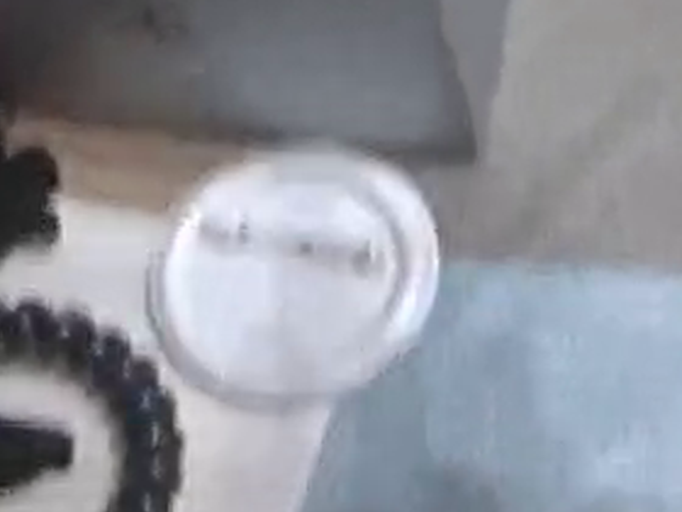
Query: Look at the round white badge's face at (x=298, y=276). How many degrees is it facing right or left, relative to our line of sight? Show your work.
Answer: Normal (right, down, forward): (-0.19, -0.29, -0.94)
Result: 13° left.
